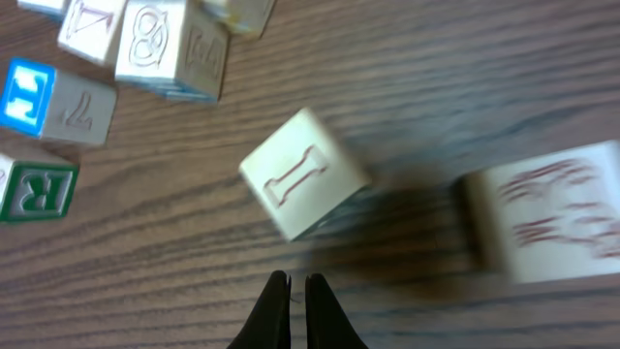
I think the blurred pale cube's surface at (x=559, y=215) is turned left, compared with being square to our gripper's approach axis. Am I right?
yes
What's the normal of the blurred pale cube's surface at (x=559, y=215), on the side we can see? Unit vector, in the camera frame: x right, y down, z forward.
x=-0.29, y=-0.04, z=-0.96
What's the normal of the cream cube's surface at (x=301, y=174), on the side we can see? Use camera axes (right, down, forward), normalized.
x=-0.30, y=-0.04, z=-0.95
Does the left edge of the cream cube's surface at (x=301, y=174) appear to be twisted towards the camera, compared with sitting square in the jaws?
no
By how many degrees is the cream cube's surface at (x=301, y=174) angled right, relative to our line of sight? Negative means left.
-19
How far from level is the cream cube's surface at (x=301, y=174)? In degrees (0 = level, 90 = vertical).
1°
